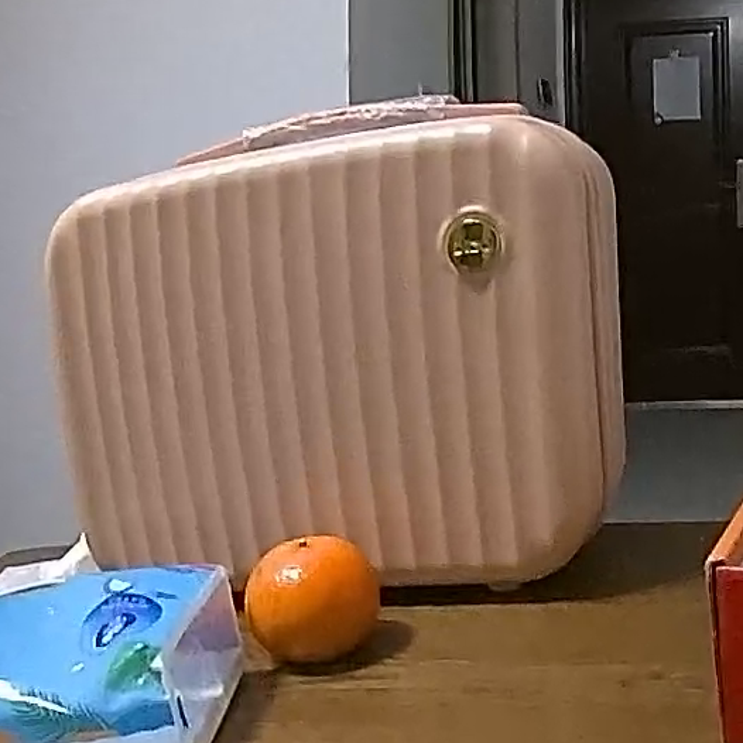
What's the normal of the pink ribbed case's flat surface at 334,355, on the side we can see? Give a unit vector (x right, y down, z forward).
(-0.36, 0.16, -0.92)

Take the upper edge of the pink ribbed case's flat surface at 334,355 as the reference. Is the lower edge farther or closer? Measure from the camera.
farther

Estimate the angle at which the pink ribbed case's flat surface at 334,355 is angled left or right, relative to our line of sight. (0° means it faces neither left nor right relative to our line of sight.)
23° left

